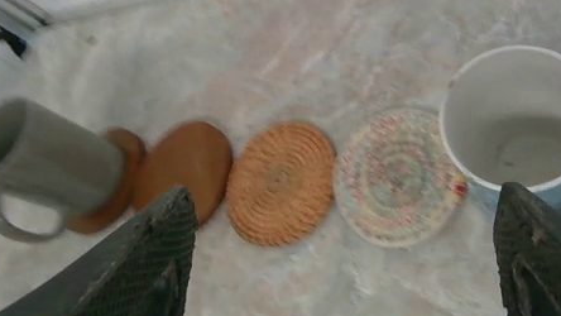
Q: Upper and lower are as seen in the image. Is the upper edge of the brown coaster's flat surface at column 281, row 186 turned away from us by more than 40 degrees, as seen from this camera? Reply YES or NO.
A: NO
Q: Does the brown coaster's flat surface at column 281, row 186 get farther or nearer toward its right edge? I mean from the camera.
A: Nearer
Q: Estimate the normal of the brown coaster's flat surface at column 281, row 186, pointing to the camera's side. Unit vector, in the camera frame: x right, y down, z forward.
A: x=-0.50, y=-0.35, z=-0.79
